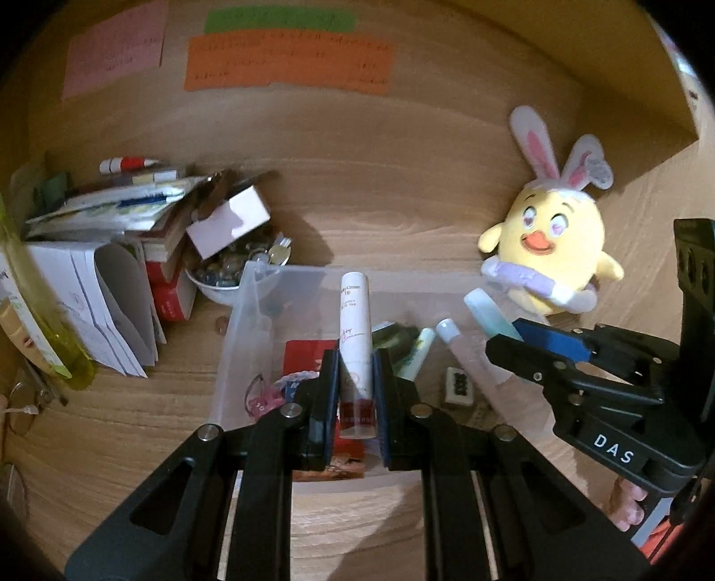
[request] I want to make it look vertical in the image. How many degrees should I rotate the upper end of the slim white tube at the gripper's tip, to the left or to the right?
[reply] turn it 1° right
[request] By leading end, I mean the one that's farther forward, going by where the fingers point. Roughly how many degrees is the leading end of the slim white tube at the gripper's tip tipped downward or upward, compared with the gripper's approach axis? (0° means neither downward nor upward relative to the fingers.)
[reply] 37° up
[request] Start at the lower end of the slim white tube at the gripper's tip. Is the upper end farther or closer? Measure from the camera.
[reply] farther
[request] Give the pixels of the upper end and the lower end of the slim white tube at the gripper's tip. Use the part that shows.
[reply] column 355, row 272 and column 357, row 438
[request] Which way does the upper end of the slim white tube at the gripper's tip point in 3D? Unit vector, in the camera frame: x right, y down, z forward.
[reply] (-0.01, -0.80, 0.60)
